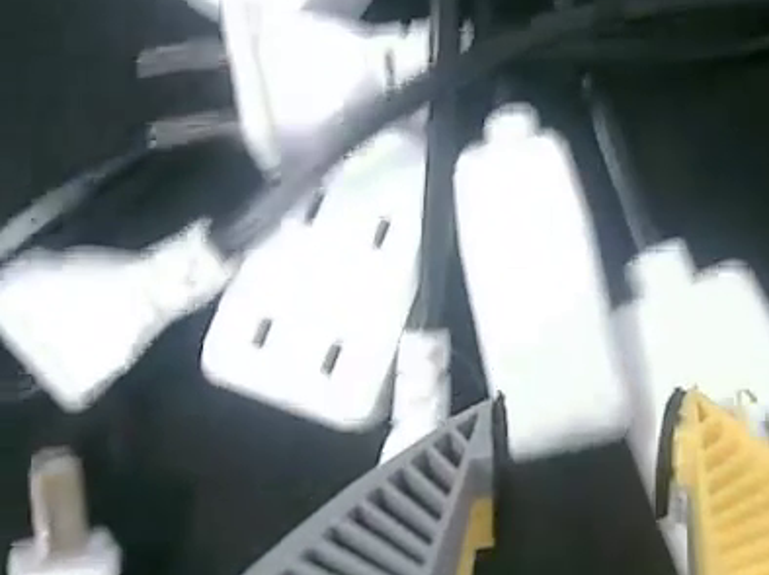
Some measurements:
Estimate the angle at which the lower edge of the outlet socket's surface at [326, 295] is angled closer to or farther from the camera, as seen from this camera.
closer by 9°
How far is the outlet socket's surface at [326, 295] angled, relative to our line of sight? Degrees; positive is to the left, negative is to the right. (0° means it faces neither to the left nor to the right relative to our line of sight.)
18
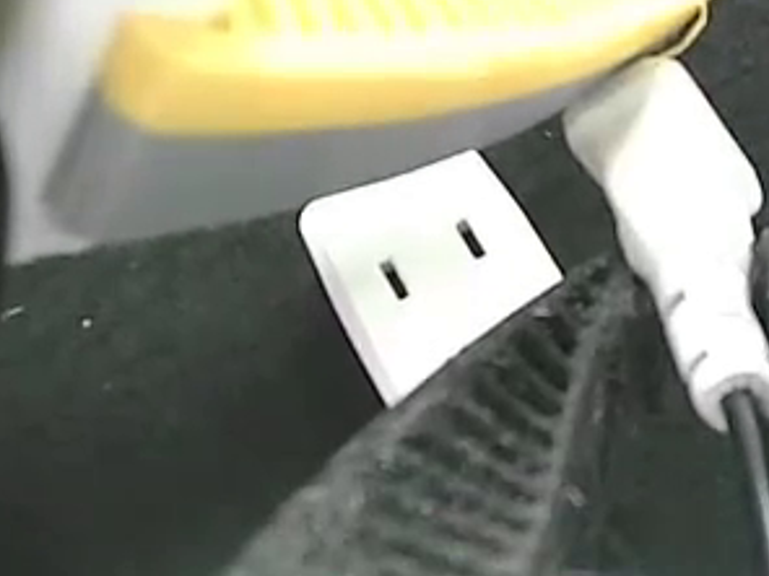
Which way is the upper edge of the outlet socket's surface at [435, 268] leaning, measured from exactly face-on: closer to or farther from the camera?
farther
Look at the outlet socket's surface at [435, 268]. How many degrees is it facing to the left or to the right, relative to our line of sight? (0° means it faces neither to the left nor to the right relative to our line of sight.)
left by 4°
